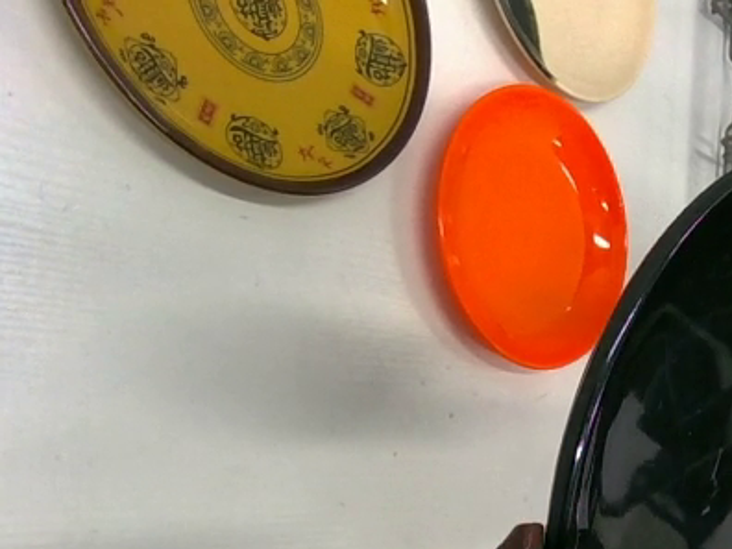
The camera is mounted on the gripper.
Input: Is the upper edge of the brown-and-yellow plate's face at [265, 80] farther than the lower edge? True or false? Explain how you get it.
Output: Normal (right, down, forward): (0.55, -0.11, -0.83)
Result: True
